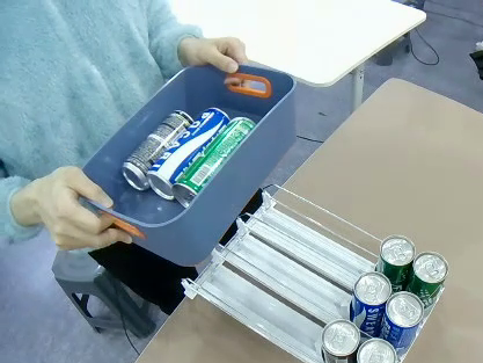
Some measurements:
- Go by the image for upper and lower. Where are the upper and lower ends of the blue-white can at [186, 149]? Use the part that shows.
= [223, 111] and [151, 188]
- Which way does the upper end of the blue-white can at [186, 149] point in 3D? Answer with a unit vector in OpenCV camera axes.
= [0.58, -0.70, 0.42]
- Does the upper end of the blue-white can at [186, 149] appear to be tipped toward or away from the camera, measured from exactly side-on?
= Away
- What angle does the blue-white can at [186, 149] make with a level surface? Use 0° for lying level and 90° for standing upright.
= 3 degrees
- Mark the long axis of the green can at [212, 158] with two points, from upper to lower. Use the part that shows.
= [248, 117] and [178, 201]
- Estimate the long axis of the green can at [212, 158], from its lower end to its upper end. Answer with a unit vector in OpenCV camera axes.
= [0.55, -0.72, 0.43]
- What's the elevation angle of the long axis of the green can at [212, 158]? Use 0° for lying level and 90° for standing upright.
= 3 degrees
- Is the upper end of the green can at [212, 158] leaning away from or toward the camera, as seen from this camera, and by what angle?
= Away by 26 degrees
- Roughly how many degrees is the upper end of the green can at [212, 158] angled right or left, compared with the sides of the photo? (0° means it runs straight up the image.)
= Right by 40 degrees
